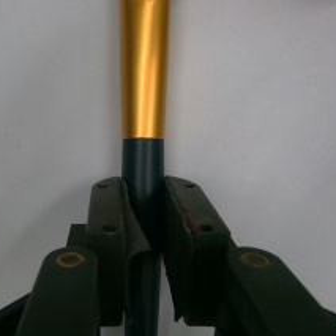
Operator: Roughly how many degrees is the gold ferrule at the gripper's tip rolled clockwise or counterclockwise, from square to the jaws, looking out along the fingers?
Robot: 1 degree clockwise
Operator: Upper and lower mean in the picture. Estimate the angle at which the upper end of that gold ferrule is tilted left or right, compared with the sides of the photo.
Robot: 1 degree right
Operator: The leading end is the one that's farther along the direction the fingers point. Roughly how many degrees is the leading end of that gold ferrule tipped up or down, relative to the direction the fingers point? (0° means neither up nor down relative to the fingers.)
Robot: 74 degrees up
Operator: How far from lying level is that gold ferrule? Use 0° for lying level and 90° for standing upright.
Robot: 0 degrees
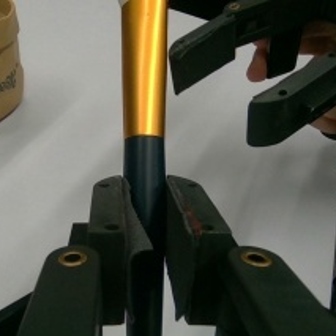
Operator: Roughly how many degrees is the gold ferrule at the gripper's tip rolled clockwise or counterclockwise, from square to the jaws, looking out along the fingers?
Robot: 1 degree clockwise
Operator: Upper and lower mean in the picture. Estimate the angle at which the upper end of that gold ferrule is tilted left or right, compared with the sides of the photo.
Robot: 0 degrees
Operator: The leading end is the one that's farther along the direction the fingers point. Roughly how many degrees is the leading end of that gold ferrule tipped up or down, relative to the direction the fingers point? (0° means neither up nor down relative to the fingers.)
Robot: 65 degrees up
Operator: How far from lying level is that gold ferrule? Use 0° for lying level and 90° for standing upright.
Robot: 33 degrees
